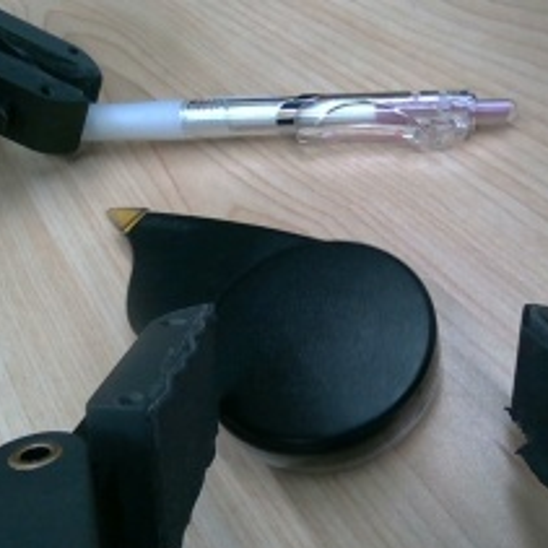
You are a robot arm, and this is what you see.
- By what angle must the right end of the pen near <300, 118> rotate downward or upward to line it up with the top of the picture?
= turn it down by 1 degree
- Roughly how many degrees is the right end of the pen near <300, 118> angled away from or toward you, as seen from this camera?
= toward by 17 degrees
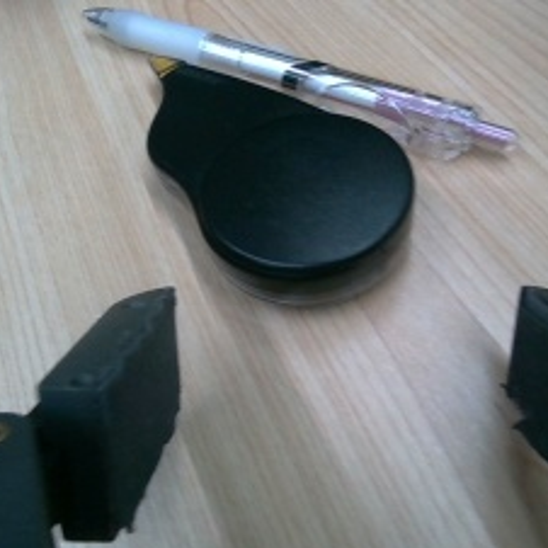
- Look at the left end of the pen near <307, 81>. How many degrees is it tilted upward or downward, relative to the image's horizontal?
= up by 18 degrees
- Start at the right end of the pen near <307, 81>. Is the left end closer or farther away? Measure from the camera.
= farther away
